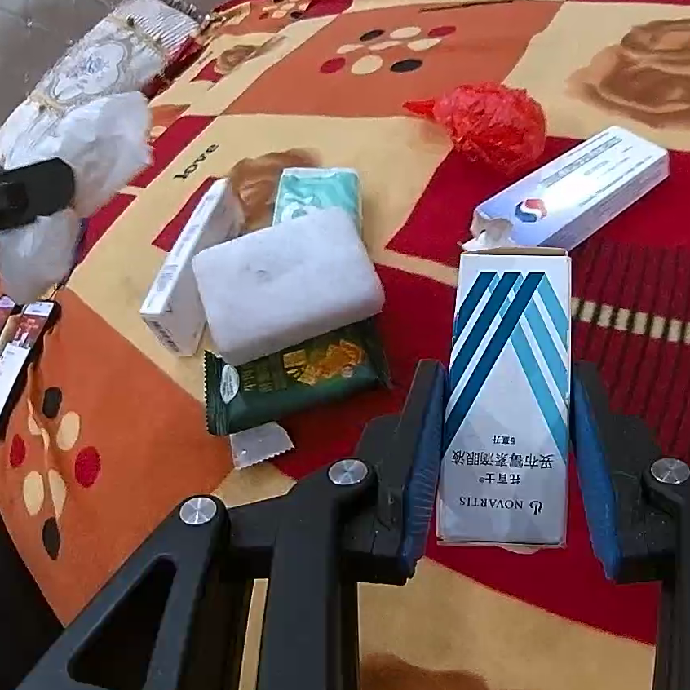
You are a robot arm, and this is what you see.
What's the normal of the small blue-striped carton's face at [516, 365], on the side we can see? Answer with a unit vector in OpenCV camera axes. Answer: x=-0.41, y=-0.33, z=-0.85
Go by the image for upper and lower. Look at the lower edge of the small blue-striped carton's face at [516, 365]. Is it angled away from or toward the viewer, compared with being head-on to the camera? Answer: toward the viewer
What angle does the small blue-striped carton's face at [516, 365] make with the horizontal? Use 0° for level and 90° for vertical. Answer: 12 deg
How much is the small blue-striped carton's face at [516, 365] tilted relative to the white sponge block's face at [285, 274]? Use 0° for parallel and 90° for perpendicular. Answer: 21 deg
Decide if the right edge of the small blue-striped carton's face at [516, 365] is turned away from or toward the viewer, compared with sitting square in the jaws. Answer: toward the viewer
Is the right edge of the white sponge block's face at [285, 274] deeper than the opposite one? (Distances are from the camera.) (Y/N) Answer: N
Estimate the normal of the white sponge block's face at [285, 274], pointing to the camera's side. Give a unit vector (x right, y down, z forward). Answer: x=-0.23, y=-0.05, z=-0.97
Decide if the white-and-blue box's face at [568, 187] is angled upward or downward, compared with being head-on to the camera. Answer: upward
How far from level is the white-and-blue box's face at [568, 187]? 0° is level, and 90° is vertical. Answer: 2 deg
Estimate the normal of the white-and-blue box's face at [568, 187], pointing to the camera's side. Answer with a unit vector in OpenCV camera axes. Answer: x=-0.40, y=-0.50, z=-0.77
